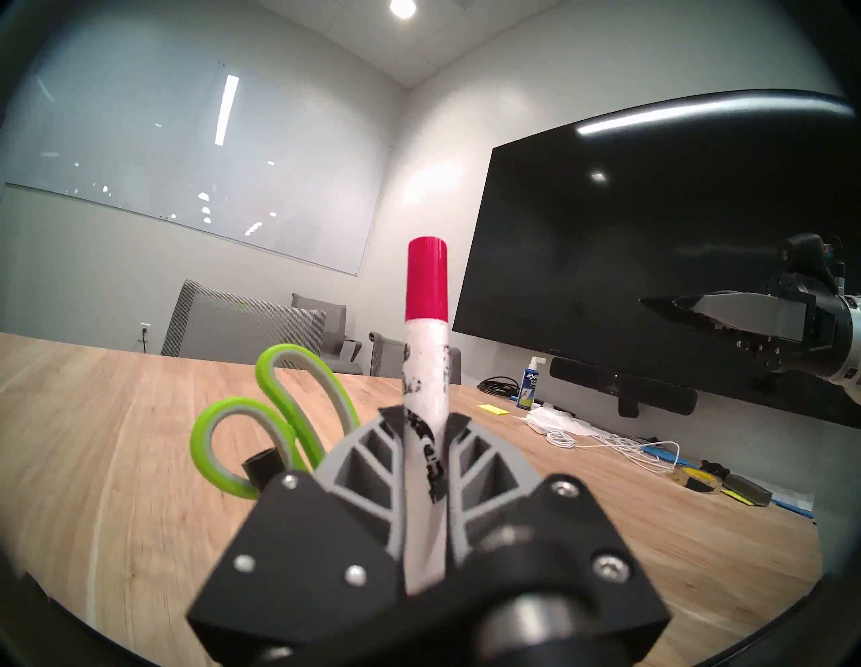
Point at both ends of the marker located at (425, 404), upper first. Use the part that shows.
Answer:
(424, 236) and (427, 594)
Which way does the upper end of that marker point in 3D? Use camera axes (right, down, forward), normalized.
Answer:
x=-0.01, y=-0.97, z=0.25
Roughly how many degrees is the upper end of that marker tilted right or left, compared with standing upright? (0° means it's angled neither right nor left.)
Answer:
Left by 15°.
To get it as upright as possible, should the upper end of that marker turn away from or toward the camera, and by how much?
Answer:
Turn it toward the camera by 16°.
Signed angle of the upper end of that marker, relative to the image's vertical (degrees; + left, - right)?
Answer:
1
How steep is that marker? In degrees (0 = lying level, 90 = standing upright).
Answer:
69°.
